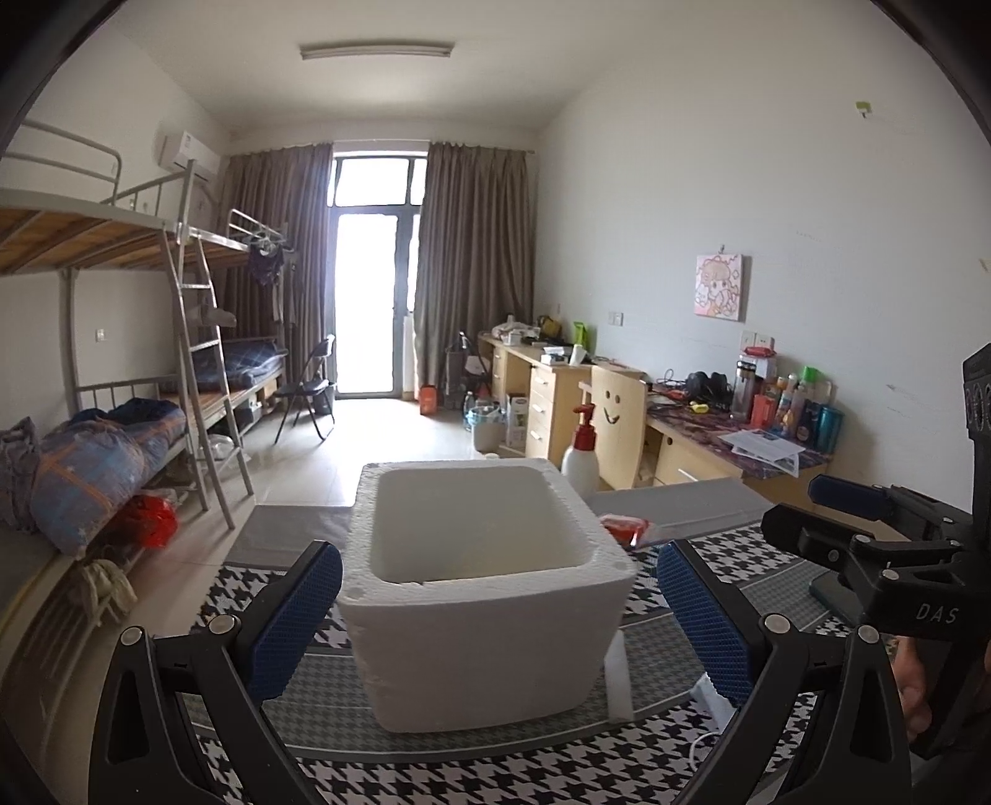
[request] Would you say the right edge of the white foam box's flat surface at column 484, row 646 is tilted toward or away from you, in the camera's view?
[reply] Away.
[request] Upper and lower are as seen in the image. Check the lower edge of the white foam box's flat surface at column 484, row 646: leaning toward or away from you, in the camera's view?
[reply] Away.
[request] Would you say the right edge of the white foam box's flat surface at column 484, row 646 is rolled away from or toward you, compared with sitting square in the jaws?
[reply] Away.
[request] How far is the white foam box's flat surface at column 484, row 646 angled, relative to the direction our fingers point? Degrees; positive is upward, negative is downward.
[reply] -5
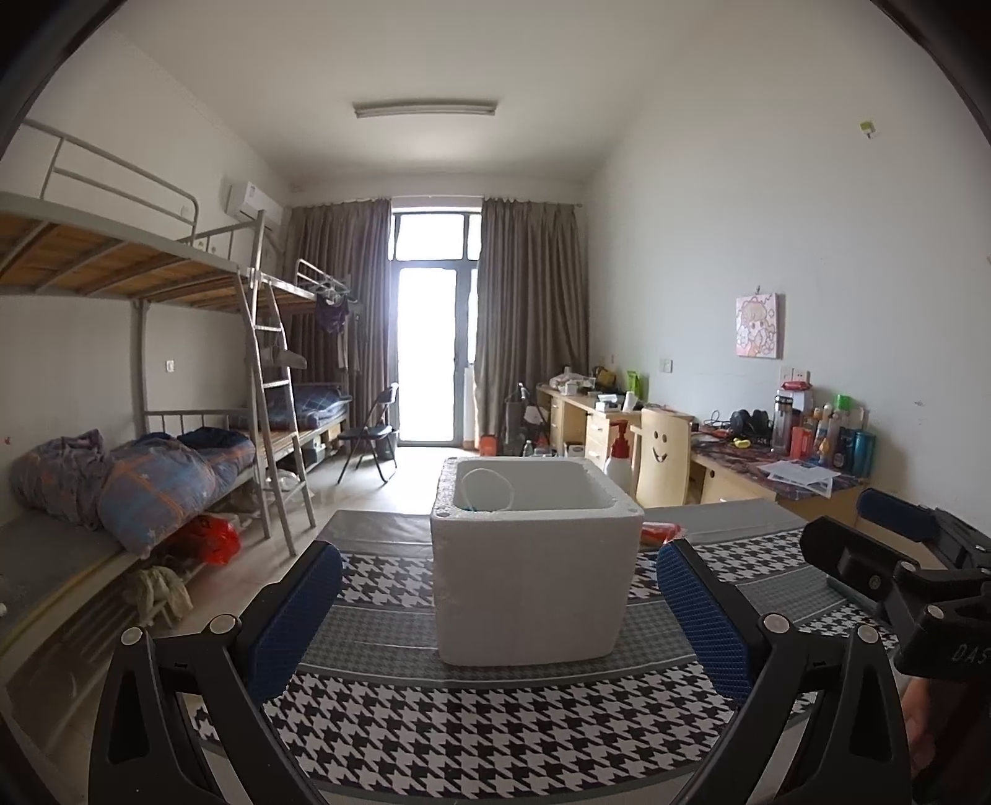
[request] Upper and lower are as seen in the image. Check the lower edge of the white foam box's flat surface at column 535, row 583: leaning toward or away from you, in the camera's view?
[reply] Away.
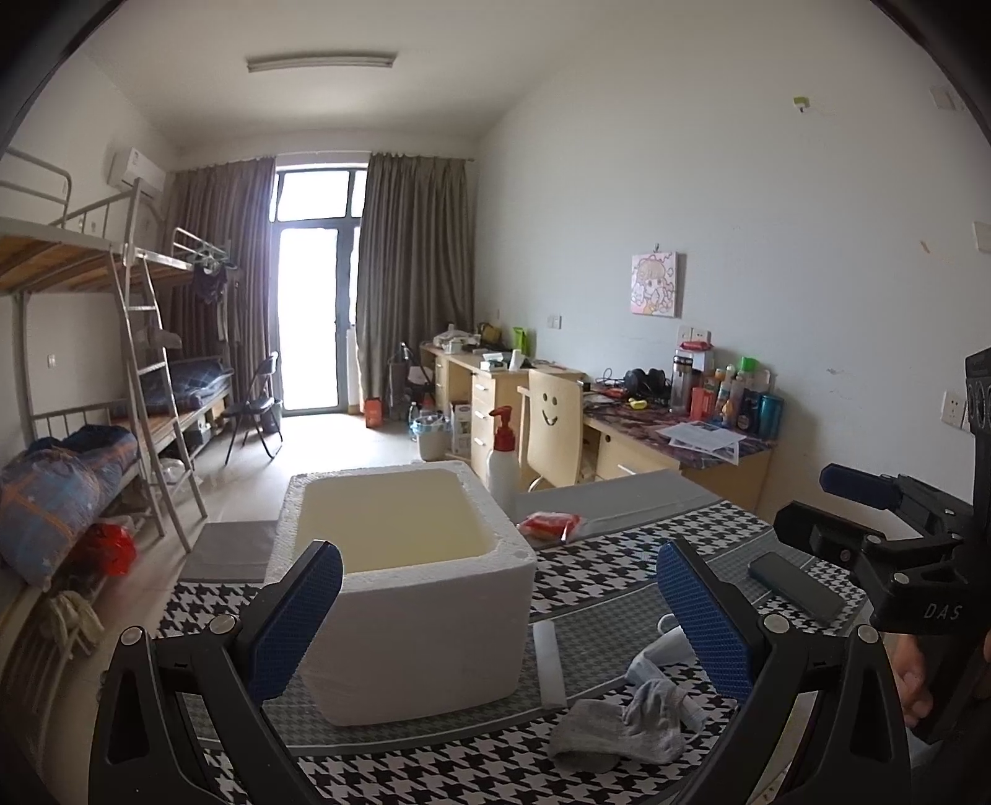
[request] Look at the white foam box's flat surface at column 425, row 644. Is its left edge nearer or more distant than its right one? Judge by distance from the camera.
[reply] Nearer.
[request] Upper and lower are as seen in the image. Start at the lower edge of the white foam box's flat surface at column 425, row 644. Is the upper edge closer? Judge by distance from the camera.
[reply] Yes.
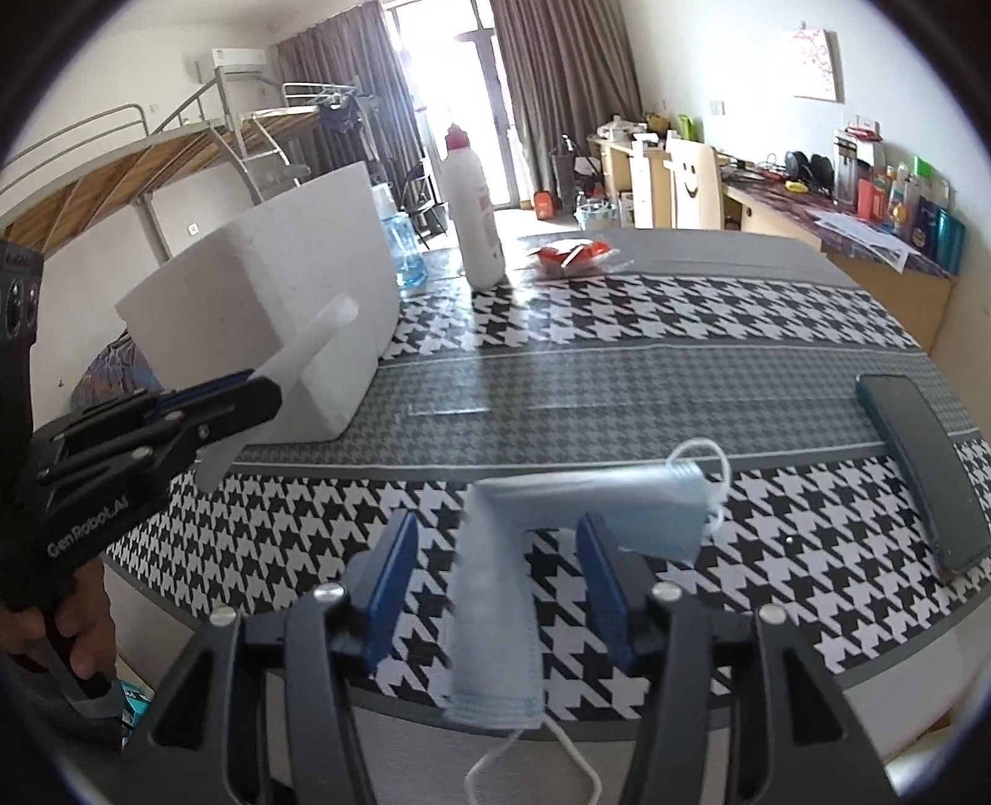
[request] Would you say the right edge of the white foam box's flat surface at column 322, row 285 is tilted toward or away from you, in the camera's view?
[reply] Away.
